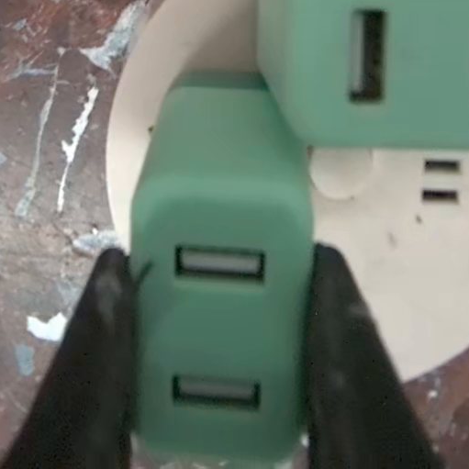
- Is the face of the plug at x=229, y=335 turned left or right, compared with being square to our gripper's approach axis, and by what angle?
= Left by 1 deg.
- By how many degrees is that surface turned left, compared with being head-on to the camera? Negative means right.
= -2
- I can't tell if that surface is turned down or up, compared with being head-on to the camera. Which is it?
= Down.
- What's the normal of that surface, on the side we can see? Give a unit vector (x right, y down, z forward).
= (0.03, 0.48, -0.88)
